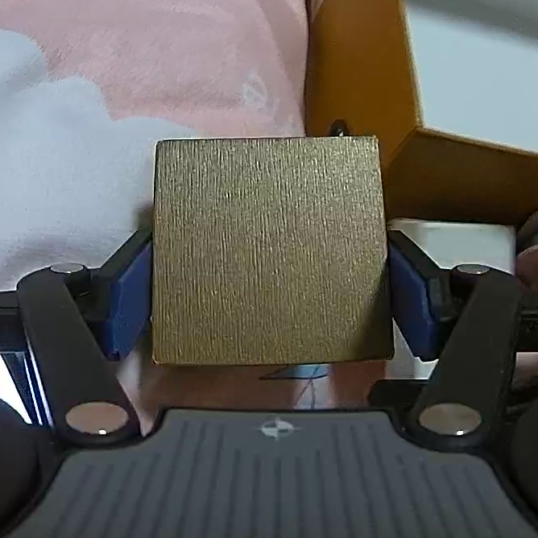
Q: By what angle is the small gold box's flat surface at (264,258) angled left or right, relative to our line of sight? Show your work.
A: Normal (right, down, forward): (0.00, -0.09, -1.00)
Result: 0°.
